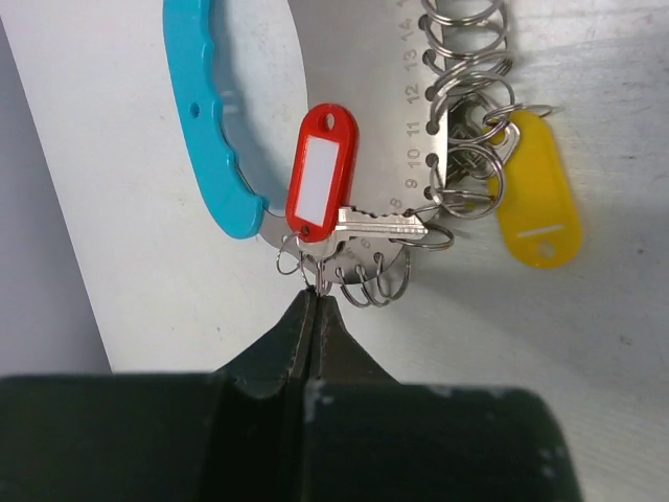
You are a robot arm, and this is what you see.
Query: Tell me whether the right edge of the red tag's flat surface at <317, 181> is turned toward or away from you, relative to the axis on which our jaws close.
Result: Toward me
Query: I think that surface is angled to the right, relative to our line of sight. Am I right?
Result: No
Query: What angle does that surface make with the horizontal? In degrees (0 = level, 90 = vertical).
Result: 10 degrees
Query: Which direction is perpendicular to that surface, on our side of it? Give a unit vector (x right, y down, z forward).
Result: (-0.59, 0.16, -0.79)
